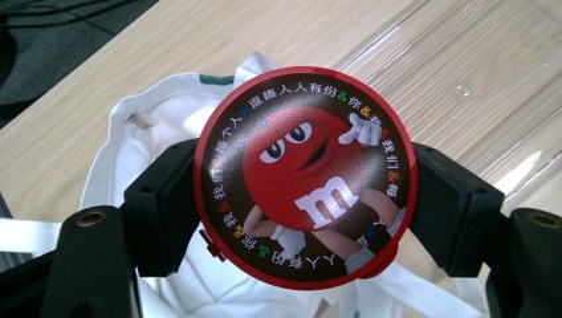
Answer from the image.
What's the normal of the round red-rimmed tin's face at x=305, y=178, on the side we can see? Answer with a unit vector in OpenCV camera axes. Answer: [-0.02, -0.04, -1.00]
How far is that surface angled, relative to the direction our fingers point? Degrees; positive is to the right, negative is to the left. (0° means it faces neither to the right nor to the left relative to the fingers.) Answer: -1
